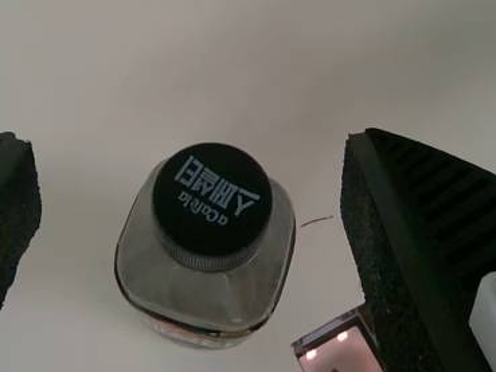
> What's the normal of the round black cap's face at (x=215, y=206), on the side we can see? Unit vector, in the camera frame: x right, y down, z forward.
x=0.10, y=-0.31, z=-0.94
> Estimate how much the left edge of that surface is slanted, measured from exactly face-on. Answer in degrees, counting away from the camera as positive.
-3
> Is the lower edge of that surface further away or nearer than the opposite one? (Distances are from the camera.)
Nearer
